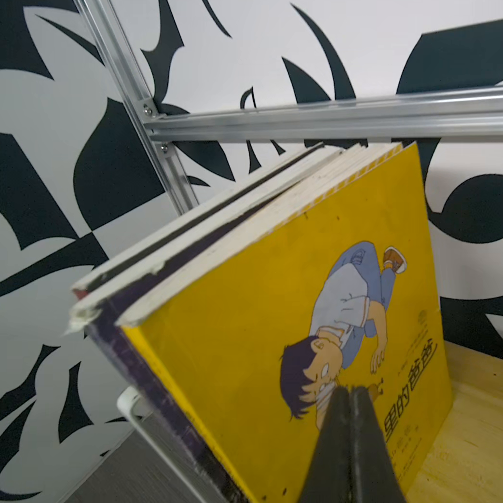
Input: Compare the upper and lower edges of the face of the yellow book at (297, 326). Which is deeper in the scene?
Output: Lower.
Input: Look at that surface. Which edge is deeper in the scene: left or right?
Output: Right.
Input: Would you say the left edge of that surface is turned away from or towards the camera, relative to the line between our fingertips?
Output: Towards.
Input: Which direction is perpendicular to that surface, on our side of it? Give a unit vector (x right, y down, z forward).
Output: (0.47, 0.20, -0.86)
